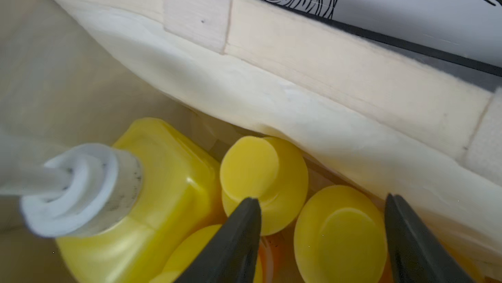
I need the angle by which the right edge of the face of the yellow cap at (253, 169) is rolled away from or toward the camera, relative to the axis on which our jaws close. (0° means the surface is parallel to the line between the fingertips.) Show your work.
Normal (right, down, forward): (-0.23, -0.24, -0.94)
Line between the fingertips: (0.96, 0.05, -0.29)
Result: away by 2 degrees
